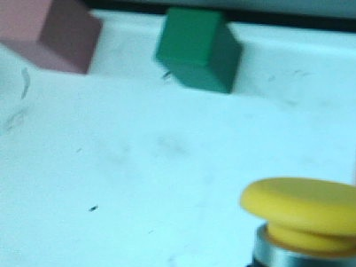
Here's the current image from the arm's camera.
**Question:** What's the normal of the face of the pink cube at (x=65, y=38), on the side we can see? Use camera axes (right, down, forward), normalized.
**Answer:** x=0.85, y=0.10, z=-0.52

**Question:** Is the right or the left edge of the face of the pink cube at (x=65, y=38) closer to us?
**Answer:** Left

